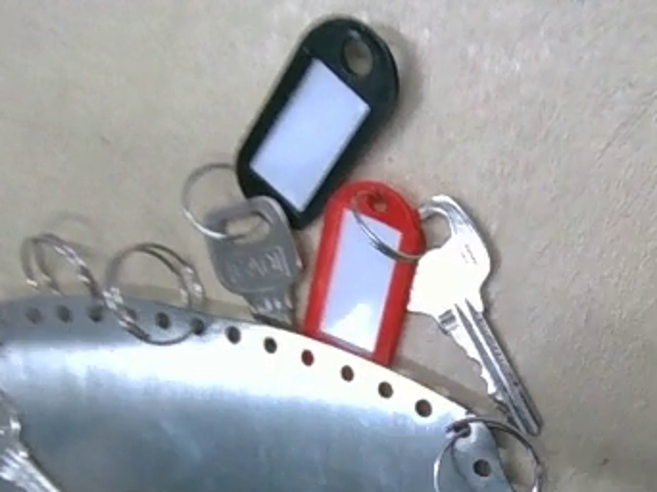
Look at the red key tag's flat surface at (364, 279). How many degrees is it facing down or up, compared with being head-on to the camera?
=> Down by 15 deg.
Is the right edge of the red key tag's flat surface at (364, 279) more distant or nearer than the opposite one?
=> Nearer.
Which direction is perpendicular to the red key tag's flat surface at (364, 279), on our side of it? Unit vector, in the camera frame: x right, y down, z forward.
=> x=-0.48, y=0.20, z=-0.85
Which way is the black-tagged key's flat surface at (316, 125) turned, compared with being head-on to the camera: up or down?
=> Down.
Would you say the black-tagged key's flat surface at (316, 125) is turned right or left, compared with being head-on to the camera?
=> Left.
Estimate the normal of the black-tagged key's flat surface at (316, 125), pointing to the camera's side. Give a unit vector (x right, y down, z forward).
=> x=-0.51, y=0.26, z=-0.82
